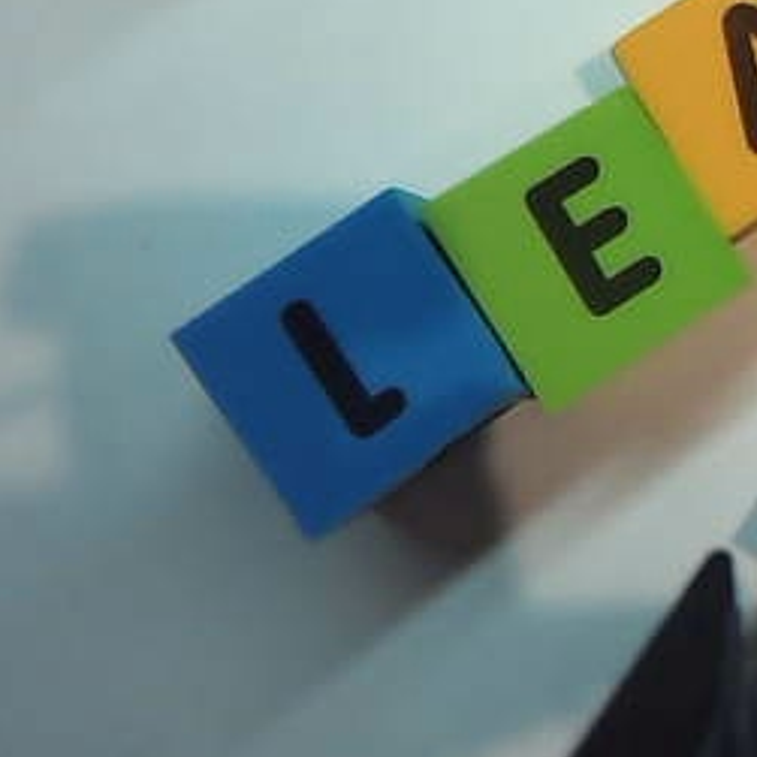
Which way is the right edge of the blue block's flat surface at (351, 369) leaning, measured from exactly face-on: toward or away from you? toward me
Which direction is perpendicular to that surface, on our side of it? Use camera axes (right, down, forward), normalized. [-0.24, 0.04, -0.97]
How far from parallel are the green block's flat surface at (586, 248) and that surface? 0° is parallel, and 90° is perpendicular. 1 degree
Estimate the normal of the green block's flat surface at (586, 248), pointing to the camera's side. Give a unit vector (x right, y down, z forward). [-0.23, 0.04, -0.97]
